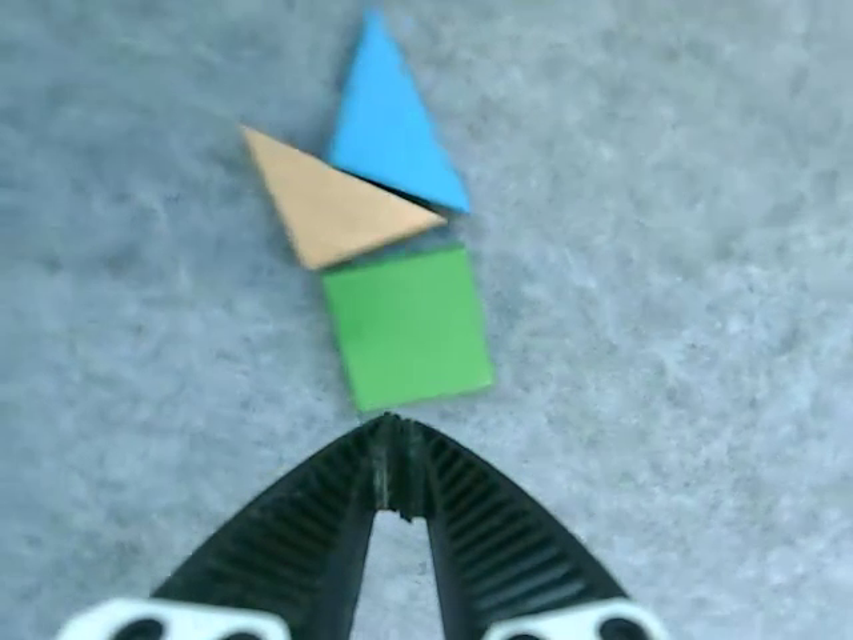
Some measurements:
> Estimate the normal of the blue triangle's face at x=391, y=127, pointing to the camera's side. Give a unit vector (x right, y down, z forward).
(0.04, 0.25, -0.97)
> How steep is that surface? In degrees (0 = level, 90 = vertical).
1°
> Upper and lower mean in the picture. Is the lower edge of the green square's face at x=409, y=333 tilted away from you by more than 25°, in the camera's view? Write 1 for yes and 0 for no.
0
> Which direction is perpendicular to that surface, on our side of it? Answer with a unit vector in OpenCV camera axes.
(0.02, 0.25, -0.97)
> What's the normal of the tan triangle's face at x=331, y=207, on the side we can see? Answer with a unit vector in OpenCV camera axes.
(0.01, 0.27, -0.96)
